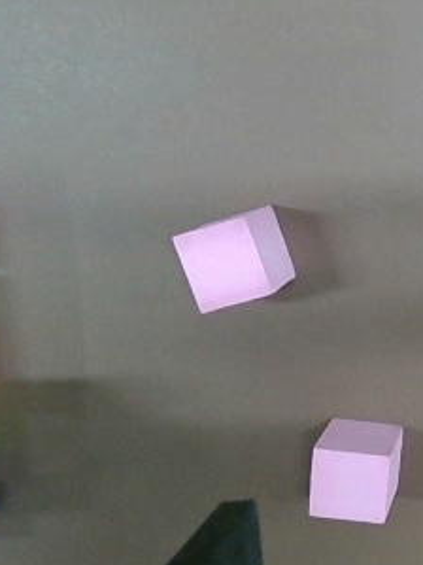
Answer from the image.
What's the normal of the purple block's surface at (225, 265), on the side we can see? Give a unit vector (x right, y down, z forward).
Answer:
[-0.35, 0.29, -0.89]
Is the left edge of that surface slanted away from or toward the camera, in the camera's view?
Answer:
away
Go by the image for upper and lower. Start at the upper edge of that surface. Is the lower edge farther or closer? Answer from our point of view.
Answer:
farther
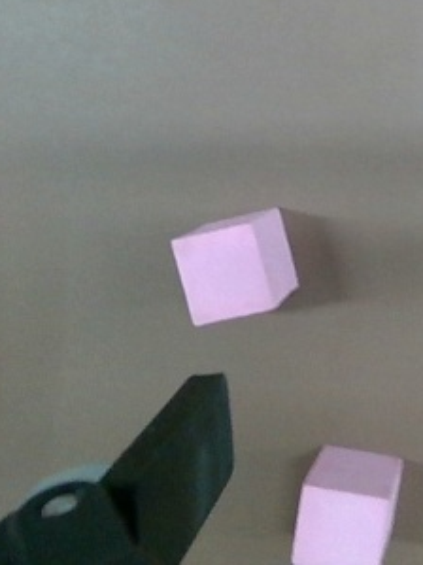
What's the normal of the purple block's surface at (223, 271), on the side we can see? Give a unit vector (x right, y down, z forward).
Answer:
[-0.34, 0.30, -0.89]
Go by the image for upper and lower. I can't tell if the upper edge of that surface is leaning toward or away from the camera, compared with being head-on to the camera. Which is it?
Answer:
toward
